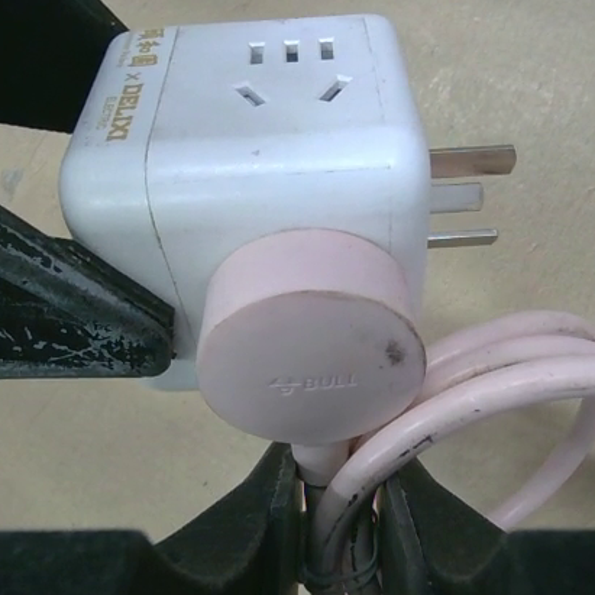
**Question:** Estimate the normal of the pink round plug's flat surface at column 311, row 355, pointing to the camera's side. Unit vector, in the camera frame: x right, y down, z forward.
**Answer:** [0.02, 0.52, -0.86]

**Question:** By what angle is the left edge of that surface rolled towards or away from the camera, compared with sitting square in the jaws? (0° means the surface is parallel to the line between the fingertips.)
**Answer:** Towards the camera by 5 degrees

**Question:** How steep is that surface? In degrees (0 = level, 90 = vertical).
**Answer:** 49 degrees

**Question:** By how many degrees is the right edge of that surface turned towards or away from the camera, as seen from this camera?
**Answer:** Away from the camera by 3 degrees

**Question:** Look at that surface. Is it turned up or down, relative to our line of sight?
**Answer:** Down

